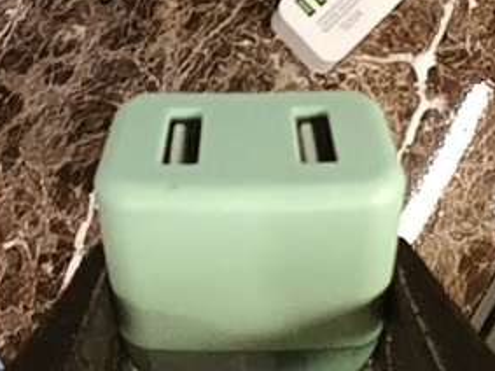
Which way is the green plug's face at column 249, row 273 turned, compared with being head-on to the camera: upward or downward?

downward

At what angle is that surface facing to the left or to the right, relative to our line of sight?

2 deg to the right

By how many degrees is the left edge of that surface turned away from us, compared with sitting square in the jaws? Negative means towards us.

-1

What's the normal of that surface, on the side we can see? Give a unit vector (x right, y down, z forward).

x=0.02, y=0.59, z=-0.80

